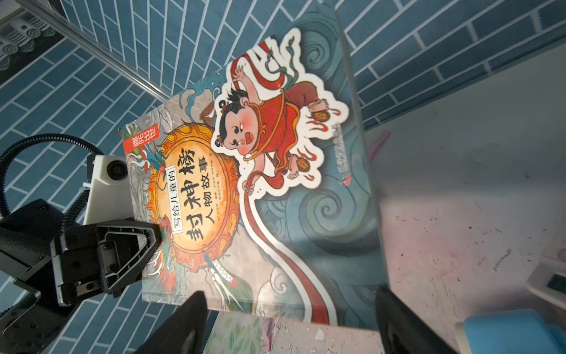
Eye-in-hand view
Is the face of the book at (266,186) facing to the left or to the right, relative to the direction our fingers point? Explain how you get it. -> Normal (right, down, forward): [-0.52, -0.06, -0.85]
Fingers: [0.01, -0.42, 0.91]
Result: left
